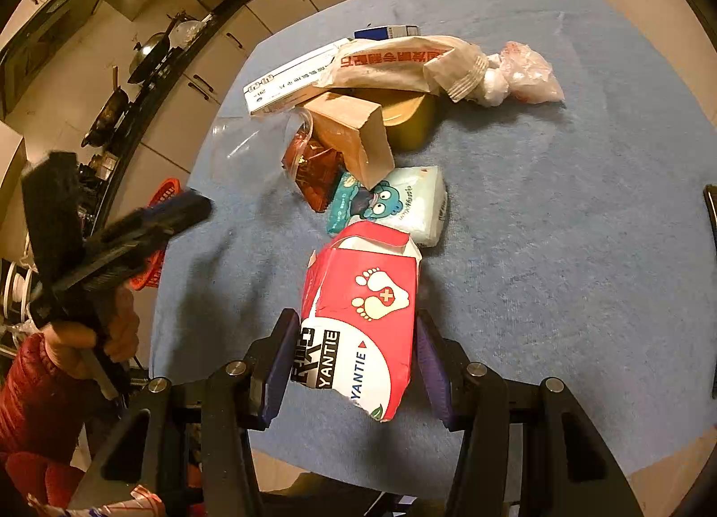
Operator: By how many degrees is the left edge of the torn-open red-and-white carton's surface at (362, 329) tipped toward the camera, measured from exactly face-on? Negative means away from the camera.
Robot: 1
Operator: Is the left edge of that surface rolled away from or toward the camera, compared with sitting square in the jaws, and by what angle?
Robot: Away from the camera by 1 deg
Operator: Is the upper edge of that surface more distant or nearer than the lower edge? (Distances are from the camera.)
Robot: More distant
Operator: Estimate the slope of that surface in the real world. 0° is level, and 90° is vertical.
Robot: 26 deg
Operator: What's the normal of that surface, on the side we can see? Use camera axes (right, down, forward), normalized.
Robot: x=0.00, y=-0.47, z=-0.89
